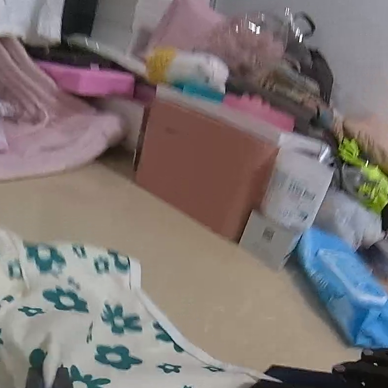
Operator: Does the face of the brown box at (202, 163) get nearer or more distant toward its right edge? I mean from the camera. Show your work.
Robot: Normal (right, down, forward): (-0.55, 0.06, -0.83)
Result: nearer
